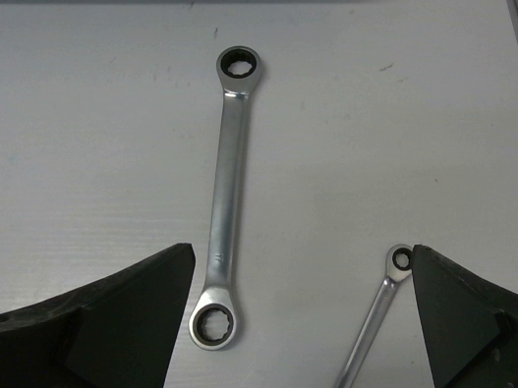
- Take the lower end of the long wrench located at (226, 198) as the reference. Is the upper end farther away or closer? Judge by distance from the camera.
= Farther away
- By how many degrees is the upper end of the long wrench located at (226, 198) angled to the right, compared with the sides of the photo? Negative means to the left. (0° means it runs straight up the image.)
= 6
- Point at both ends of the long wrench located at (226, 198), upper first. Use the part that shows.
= (242, 46) and (211, 350)
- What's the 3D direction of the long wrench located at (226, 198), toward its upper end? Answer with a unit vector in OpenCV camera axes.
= x=0.07, y=-0.95, z=0.31
